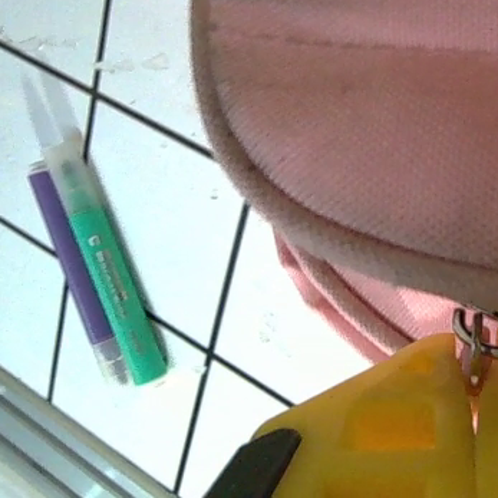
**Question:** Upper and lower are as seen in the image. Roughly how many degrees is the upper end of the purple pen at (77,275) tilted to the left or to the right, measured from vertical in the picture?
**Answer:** Left by 21°.

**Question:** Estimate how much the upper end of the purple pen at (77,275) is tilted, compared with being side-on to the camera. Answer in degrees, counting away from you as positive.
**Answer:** -7

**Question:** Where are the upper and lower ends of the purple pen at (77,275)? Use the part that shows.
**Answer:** (34,164) and (120,385)

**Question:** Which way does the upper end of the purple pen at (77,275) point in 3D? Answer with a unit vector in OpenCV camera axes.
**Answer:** x=-0.32, y=-0.93, z=-0.17

